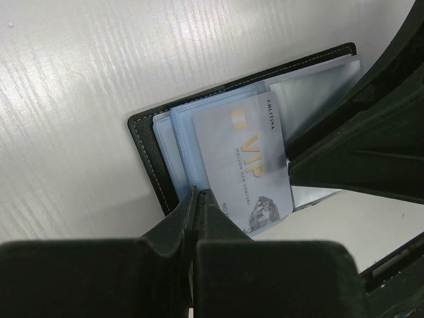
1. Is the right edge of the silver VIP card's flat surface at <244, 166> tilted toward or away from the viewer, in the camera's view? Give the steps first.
Normal (right, down, forward): x=0.36, y=0.21, z=-0.91
Result: away from the viewer
